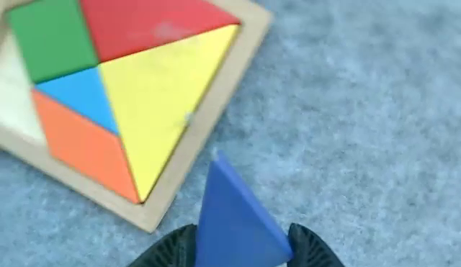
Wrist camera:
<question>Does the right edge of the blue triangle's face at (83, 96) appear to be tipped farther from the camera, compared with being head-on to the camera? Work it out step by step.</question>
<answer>Normal (right, down, forward): (-0.08, 0.00, -1.00)
Result: no</answer>
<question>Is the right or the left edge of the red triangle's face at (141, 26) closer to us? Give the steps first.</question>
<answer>Normal (right, down, forward): (-0.07, -0.01, -1.00)
Result: the right edge</answer>
